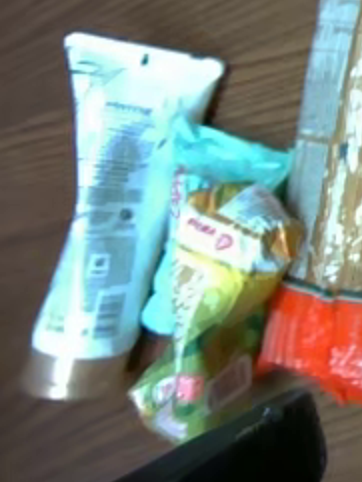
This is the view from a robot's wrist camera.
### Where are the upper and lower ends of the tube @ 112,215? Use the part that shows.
145,43 and 77,398

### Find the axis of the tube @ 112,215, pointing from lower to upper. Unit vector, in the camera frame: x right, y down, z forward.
x=0.13, y=-0.98, z=-0.13

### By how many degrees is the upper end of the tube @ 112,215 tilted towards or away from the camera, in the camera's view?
6° towards

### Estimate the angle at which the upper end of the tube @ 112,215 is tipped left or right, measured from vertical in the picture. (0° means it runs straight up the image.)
11° right

